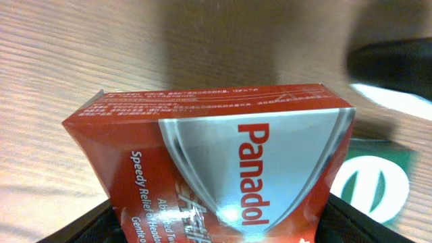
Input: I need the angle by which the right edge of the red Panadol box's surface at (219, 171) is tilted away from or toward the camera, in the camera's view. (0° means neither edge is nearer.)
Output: 2 degrees away
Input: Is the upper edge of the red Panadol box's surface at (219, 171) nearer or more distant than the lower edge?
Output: Nearer
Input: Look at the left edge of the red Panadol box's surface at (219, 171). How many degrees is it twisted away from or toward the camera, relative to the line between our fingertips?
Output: 1 degree toward
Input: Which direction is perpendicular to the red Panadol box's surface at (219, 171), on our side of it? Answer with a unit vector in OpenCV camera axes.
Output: (0.01, 0.42, -0.91)
